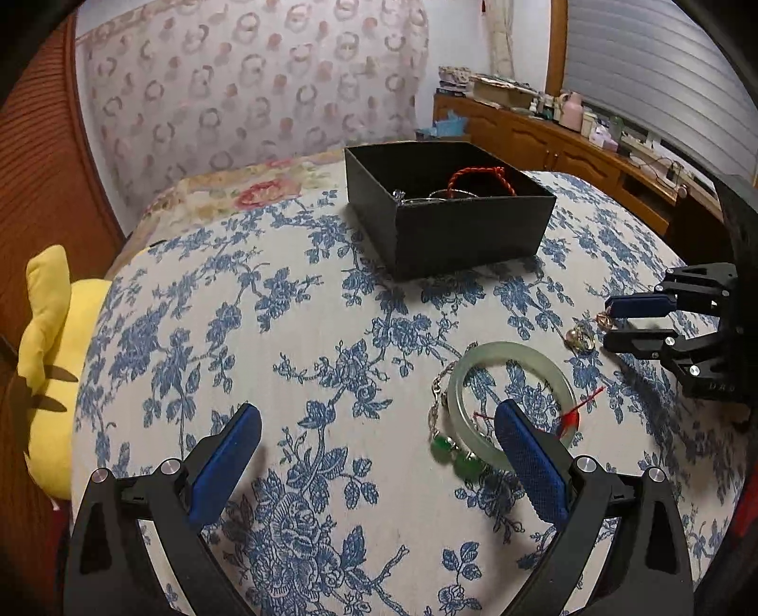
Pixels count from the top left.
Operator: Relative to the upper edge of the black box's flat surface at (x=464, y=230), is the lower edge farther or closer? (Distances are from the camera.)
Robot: Farther.
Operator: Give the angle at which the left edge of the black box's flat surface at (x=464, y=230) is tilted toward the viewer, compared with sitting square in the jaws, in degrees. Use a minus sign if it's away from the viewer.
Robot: 18
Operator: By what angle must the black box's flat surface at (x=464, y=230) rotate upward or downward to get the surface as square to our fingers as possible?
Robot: Turn it 36° upward.
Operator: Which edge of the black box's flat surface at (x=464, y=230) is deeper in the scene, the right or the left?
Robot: The right edge.
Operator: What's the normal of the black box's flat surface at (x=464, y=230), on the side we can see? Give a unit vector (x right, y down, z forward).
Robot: (0.31, 0.72, -0.63)
